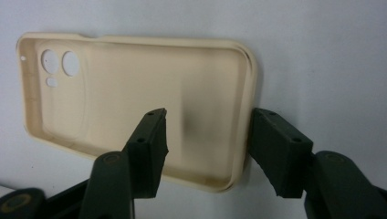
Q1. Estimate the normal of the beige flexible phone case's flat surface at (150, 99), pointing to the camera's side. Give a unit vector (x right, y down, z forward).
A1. (-0.34, 0.18, -0.92)

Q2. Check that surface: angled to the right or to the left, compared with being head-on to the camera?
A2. To the left.

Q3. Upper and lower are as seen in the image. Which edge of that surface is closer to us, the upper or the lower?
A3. The upper edge.

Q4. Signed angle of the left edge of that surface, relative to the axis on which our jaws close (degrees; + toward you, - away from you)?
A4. -20

